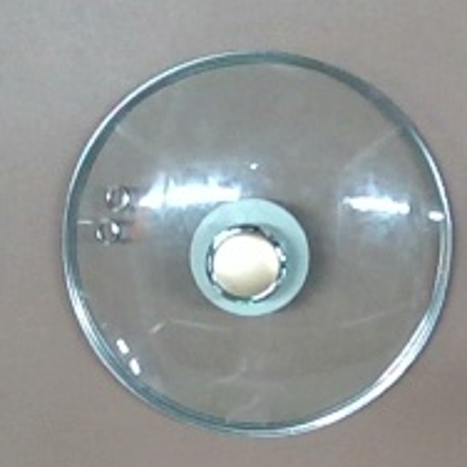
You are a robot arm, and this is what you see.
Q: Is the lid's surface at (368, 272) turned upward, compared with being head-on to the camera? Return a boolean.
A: false
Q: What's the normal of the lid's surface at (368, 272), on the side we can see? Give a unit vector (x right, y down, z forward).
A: [-0.08, 0.12, -0.99]
